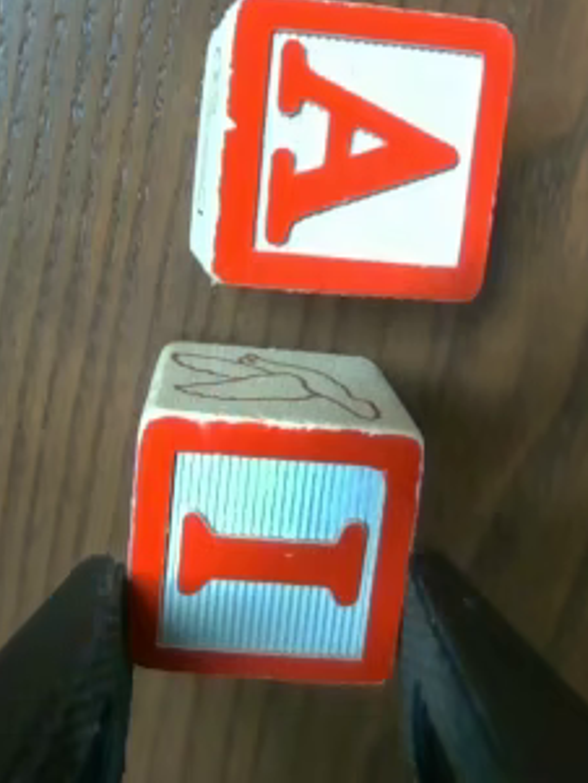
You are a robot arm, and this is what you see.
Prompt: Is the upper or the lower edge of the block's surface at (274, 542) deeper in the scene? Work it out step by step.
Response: Normal (right, down, forward): [0.11, 0.23, -0.97]
Result: Lower

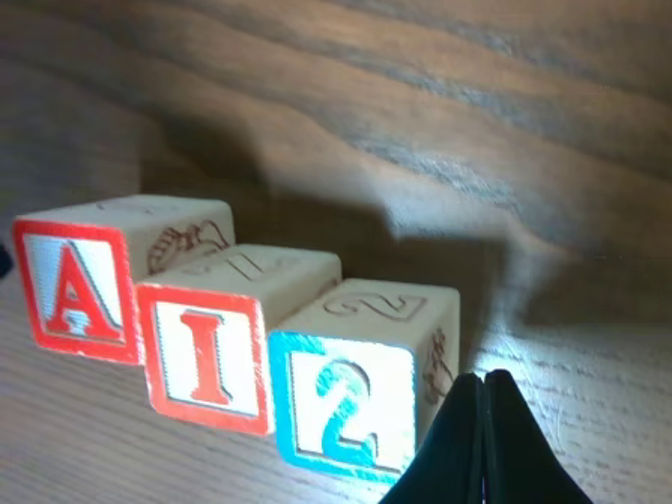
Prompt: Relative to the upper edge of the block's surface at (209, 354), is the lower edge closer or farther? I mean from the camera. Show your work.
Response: Normal (right, down, forward): [-0.50, 0.25, -0.83]
Result: Farther

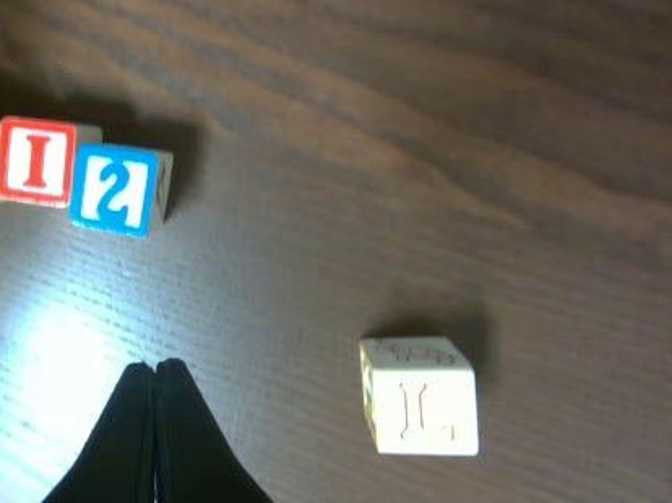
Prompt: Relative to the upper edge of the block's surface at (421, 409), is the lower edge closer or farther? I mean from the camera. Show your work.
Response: Normal (right, down, forward): [0.07, 0.18, -0.98]
Result: Farther

